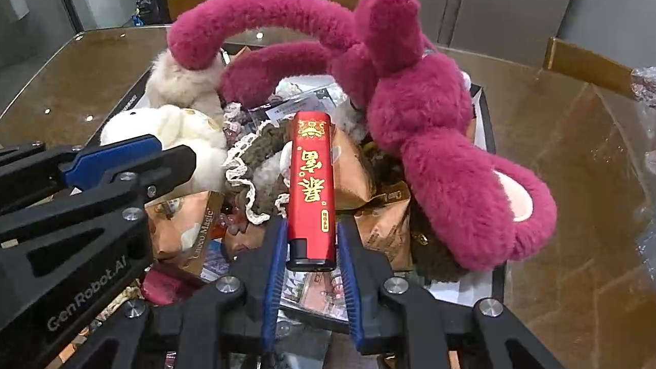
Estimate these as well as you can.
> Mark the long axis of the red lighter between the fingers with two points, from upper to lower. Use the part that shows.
column 311, row 111 and column 312, row 271
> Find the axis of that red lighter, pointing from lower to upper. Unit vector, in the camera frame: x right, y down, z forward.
x=-0.03, y=-0.89, z=0.46
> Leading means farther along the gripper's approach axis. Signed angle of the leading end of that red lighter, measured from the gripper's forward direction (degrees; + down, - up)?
-40
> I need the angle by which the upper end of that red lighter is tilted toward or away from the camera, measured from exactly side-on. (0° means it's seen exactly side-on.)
away by 28°
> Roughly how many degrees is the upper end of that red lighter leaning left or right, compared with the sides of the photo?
0°
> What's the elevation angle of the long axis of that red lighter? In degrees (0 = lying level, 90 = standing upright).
5°
